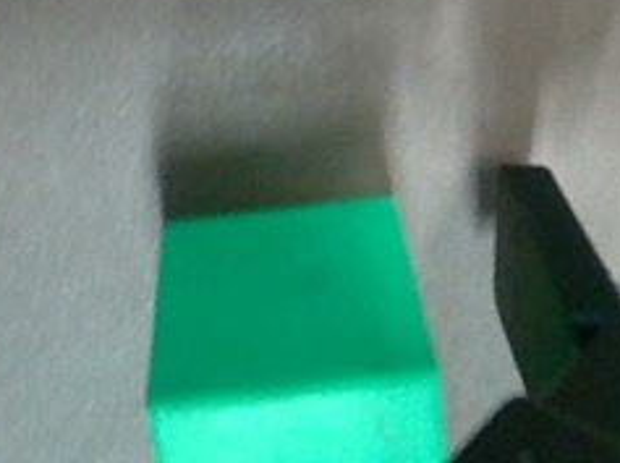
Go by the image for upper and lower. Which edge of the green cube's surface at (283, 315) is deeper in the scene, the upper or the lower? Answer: upper
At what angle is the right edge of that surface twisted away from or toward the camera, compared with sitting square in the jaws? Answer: 3° toward
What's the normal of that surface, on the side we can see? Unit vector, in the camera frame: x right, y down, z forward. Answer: [-0.06, -0.82, -0.56]
